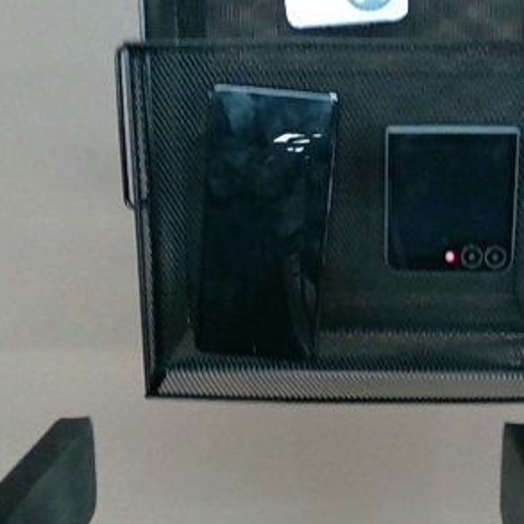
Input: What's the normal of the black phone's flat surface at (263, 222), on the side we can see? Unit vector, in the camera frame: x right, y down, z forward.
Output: [-0.14, 0.30, -0.94]
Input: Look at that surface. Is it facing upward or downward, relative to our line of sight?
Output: Down
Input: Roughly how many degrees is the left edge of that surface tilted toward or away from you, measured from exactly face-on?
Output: 8 degrees away
